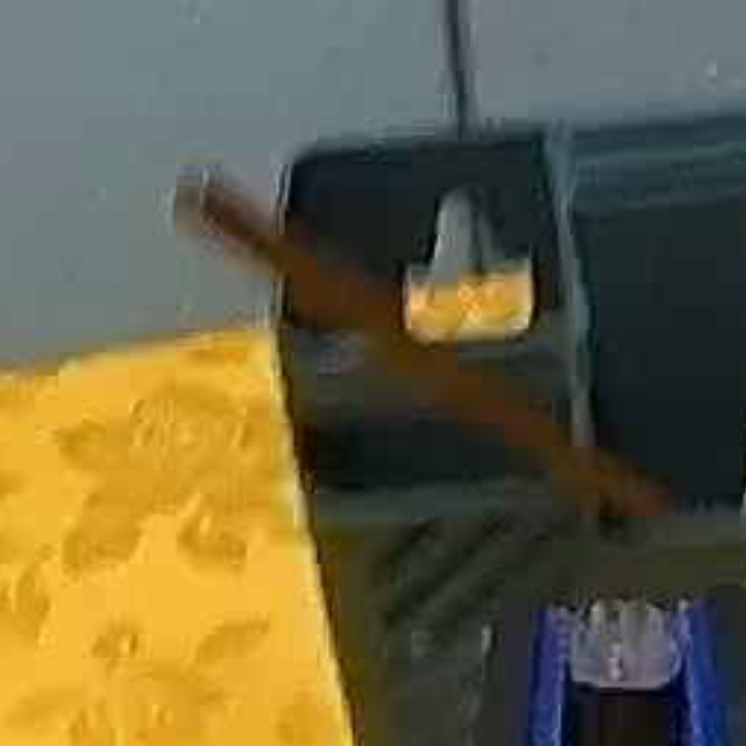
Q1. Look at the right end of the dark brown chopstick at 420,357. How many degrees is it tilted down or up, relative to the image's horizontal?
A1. Down by 36°.

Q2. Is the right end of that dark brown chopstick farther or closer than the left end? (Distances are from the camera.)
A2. Farther.

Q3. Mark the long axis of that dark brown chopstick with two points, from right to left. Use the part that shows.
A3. 661,527 and 181,184

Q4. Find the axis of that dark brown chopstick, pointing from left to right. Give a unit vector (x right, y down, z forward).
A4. (0.62, 0.43, 0.65)

